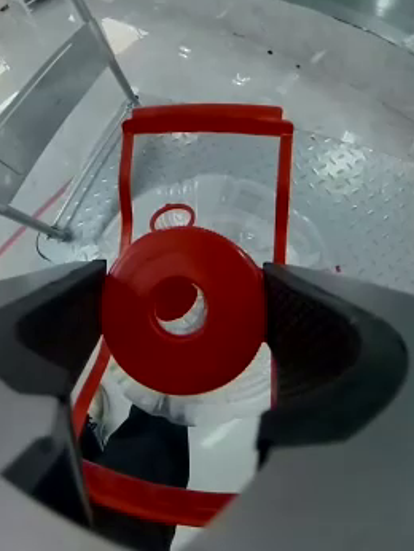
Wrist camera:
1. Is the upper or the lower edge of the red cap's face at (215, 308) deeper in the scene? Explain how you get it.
Normal (right, down, forward): [-0.02, 0.17, -0.99]
Result: Lower
